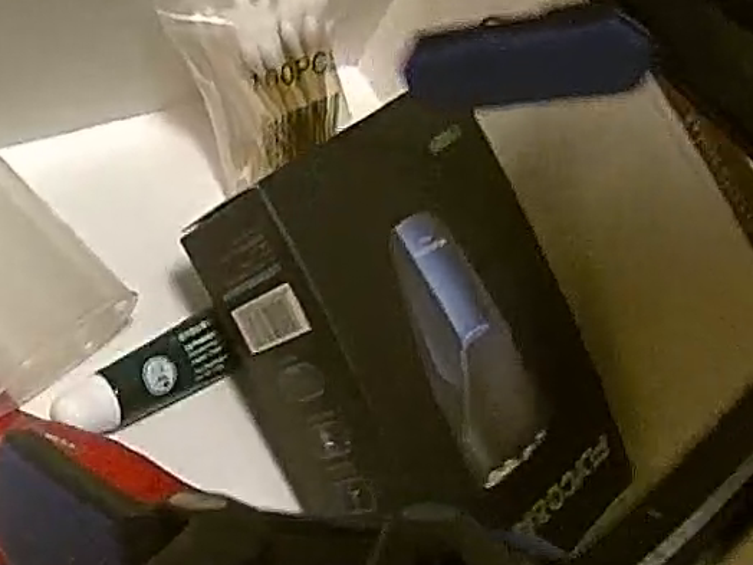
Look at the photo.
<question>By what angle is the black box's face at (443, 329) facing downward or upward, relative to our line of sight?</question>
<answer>Upward by 14°.</answer>
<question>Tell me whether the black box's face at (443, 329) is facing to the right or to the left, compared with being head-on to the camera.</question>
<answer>To the right.</answer>
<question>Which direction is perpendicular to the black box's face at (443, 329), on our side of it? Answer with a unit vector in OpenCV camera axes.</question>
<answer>(0.56, -0.23, -0.79)</answer>
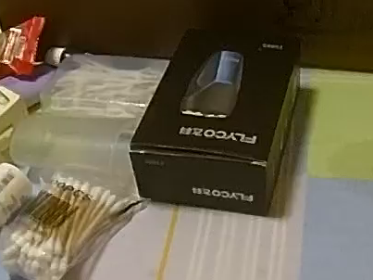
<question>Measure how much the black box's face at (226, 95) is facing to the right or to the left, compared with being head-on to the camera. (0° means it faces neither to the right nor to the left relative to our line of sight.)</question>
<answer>To the left by 4°.</answer>
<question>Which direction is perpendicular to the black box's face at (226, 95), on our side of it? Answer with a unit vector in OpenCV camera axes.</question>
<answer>(-0.09, -0.75, -0.66)</answer>
